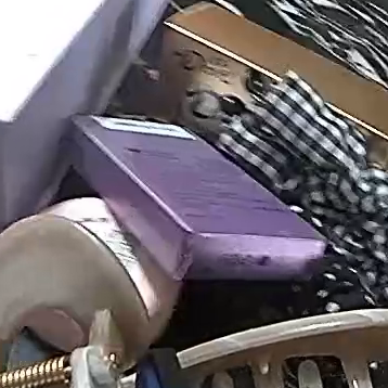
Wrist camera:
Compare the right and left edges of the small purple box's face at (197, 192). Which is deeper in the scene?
The right edge.
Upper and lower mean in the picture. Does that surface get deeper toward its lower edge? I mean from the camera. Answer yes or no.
No.
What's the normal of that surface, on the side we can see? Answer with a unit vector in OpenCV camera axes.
(0.30, -0.89, -0.35)
